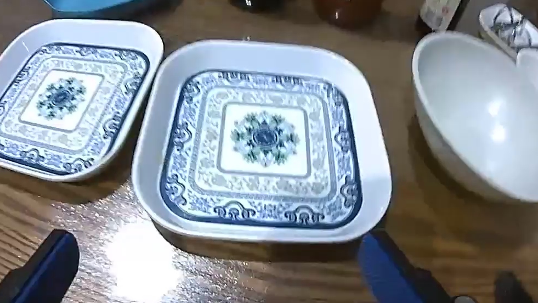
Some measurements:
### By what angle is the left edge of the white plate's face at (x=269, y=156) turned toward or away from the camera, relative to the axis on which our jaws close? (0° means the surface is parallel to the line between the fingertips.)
away from the camera by 1°

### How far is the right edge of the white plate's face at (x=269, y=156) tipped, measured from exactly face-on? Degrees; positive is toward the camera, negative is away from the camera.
-8

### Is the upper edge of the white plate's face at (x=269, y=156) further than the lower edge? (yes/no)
yes

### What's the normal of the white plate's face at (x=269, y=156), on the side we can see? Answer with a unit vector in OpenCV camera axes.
x=0.11, y=-0.56, z=-0.82

